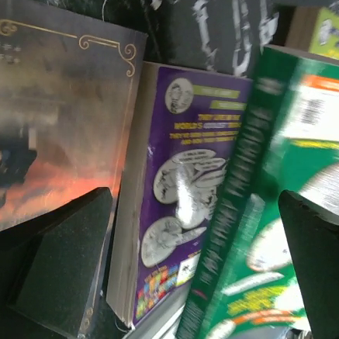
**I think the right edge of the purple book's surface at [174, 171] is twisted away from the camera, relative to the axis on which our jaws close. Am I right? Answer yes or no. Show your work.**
Normal (right, down, forward): (0.63, 0.39, -0.68)
Line between the fingertips: (1.00, 0.01, -0.09)
Result: yes

